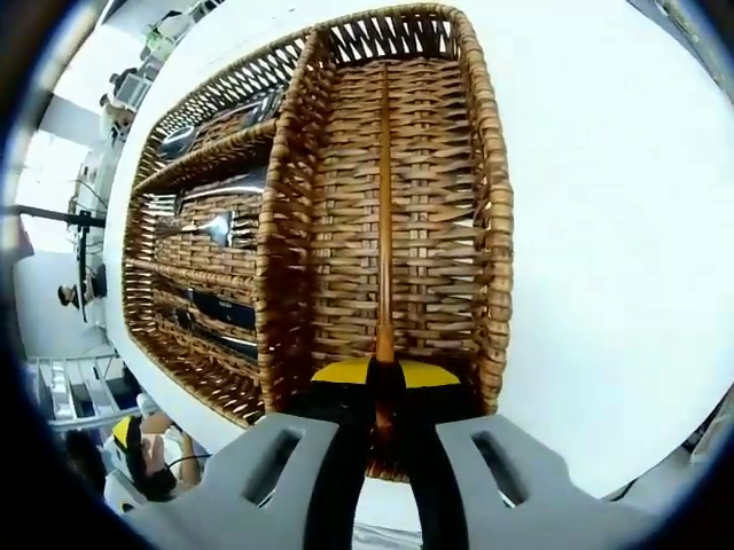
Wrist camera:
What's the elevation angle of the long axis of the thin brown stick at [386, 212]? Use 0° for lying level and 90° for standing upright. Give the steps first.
Ends: lower [385, 363]; upper [385, 62]
Axis, upper to lower (right, down, forward): (-0.01, 1.00, -0.03)
Up: (-0.27, 0.02, -0.96)
Result: 3°

